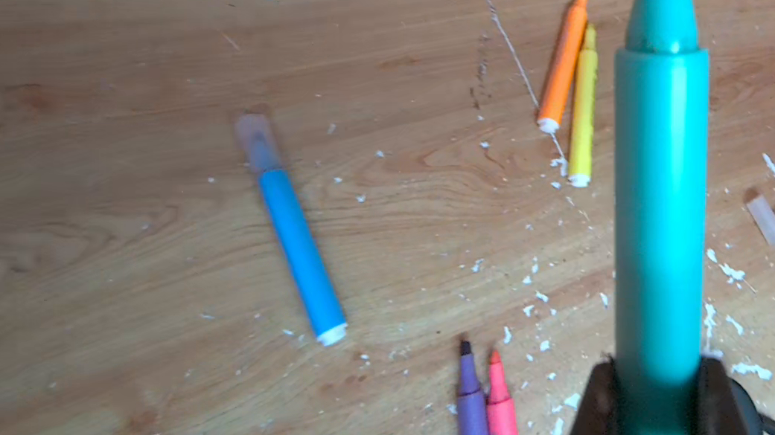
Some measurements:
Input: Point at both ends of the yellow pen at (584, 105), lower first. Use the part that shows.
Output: (578, 187) and (589, 23)
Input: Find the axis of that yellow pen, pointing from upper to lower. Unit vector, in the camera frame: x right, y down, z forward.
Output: [-0.16, 0.97, -0.18]
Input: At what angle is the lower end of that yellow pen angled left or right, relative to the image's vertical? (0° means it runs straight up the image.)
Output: 4° left.
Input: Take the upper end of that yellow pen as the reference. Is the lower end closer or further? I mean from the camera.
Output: Closer.
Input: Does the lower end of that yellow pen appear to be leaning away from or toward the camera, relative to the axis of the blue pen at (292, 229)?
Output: Toward the camera.
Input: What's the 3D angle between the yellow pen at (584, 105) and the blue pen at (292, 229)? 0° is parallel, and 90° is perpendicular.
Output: 33°.
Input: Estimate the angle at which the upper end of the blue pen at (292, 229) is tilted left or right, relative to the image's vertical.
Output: 21° left.
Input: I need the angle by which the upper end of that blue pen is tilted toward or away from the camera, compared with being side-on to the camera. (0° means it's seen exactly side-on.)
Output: 17° away from the camera.
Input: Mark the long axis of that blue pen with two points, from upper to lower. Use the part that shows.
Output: (248, 113) and (335, 342)
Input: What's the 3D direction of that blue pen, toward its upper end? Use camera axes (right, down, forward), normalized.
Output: [-0.40, -0.89, 0.23]
